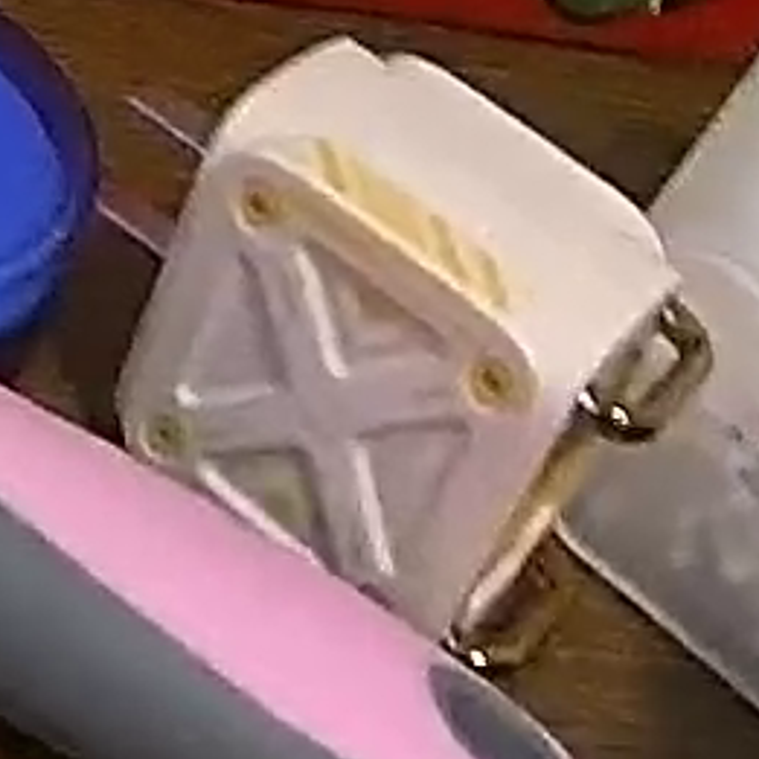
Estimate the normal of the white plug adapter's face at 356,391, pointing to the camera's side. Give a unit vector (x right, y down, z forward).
x=-0.41, y=0.37, z=-0.83
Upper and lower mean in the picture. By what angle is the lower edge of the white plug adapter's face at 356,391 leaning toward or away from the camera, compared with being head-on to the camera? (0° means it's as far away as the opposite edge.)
24 deg away
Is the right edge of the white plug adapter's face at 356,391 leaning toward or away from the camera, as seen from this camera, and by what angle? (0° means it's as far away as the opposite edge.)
27 deg toward
